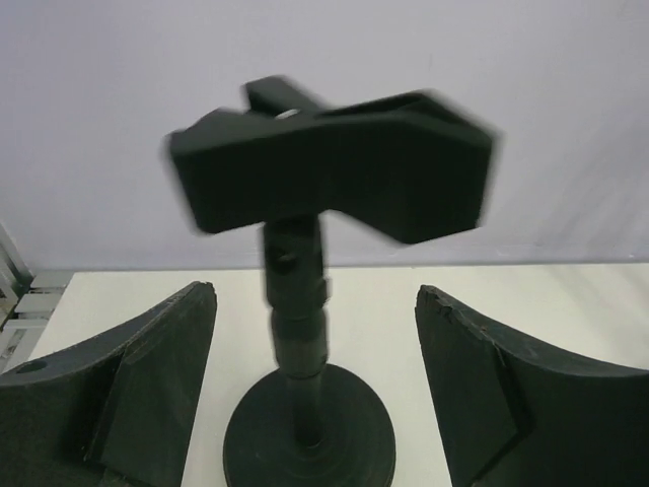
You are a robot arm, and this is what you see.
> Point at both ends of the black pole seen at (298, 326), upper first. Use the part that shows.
(289, 216) and (308, 446)
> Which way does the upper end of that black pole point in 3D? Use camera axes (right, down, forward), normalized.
[-0.01, -0.76, -0.65]
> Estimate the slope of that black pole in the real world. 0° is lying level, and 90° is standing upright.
86 deg
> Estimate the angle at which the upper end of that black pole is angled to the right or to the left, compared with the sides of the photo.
5 deg to the left
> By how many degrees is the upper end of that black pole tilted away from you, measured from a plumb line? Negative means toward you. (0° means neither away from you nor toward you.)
0
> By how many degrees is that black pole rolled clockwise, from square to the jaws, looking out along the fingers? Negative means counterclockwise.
-1
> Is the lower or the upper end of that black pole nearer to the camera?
the upper end
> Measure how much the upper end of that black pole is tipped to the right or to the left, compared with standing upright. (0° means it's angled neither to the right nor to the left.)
4 deg to the left
